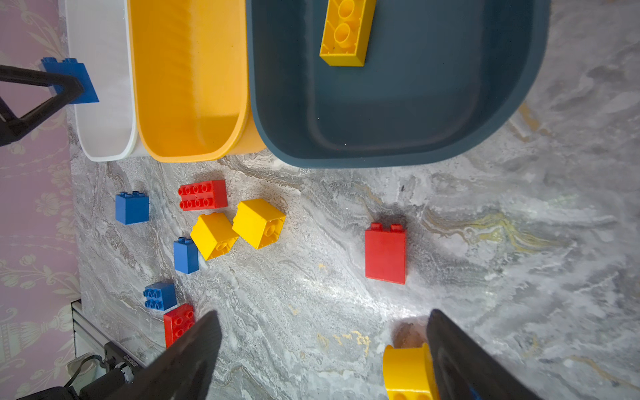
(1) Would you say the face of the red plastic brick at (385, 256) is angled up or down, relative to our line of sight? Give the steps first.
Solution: Normal (right, down, forward): (-0.47, 0.10, -0.88)
Result: down
